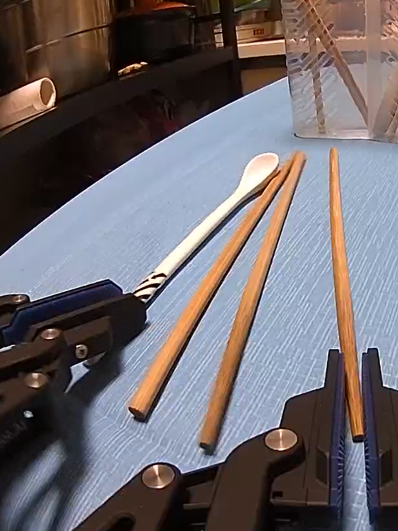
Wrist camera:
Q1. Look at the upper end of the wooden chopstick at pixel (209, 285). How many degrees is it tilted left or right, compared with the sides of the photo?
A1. Right by 31 deg.

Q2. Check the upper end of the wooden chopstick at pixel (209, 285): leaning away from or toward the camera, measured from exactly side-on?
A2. Away.

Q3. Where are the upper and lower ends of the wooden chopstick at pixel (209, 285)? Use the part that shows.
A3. (294, 157) and (135, 418)

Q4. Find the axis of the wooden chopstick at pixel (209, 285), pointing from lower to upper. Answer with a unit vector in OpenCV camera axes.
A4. [0.42, -0.59, 0.70]

